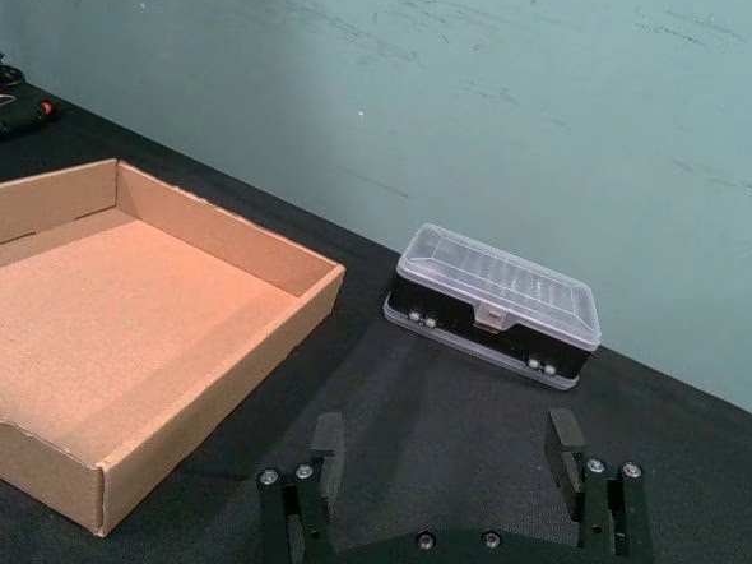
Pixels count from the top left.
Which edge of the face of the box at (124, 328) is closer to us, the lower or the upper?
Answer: Lower
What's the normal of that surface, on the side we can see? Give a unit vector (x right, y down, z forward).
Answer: (0.28, -0.81, -0.51)
